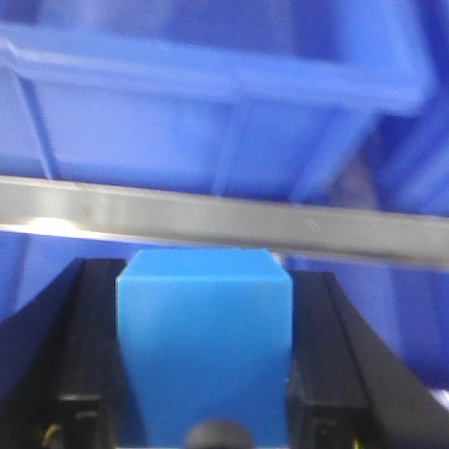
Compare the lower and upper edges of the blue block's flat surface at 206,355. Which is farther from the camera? Lower.
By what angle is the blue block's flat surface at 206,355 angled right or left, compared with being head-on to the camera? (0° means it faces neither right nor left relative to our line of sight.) 5° right.
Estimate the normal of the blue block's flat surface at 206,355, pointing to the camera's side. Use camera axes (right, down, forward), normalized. (0.11, 0.23, -0.97)
